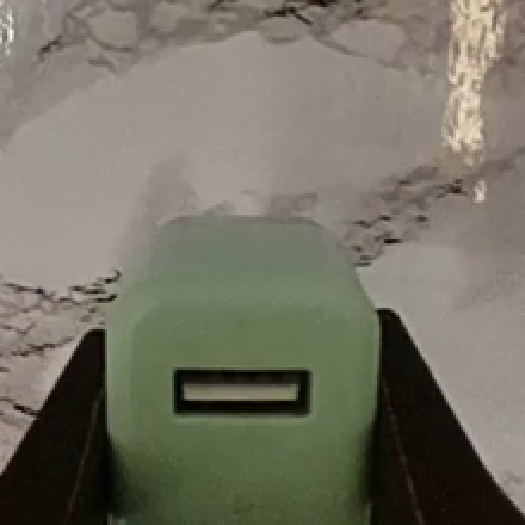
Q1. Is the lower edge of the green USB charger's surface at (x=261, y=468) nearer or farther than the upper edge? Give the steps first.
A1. Normal (right, down, forward): x=0.05, y=0.29, z=-0.96
Result: farther

